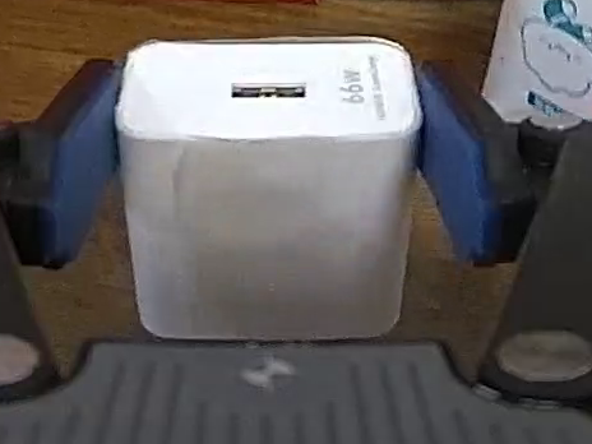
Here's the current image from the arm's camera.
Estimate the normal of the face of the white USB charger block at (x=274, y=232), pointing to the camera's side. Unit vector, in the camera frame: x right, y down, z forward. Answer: [0.06, 0.65, -0.76]
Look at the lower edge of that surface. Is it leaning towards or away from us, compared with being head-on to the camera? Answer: away
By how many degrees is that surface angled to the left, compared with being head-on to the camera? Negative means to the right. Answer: -3
